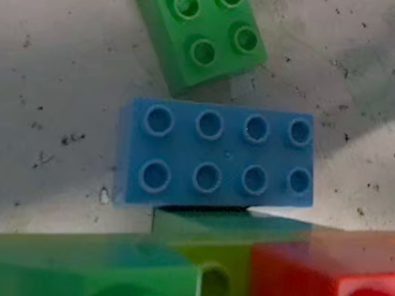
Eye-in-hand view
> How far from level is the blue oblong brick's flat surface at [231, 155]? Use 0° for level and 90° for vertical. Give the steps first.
Normal (right, down, forward): (0.24, -0.04, -0.97)
Up: (0.28, -0.11, -0.95)
Result: 4°.
